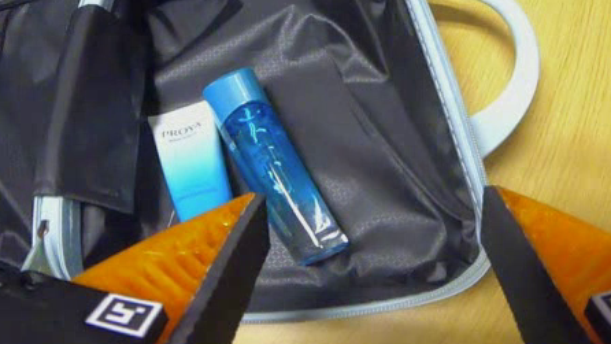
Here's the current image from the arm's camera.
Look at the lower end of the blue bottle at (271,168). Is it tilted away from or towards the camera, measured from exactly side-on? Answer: towards
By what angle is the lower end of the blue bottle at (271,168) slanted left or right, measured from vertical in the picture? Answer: right by 29 deg
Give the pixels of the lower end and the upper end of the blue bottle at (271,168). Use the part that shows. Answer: (325,257) and (224,75)
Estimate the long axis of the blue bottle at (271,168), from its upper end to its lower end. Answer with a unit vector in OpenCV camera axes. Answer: x=0.44, y=0.88, z=-0.17
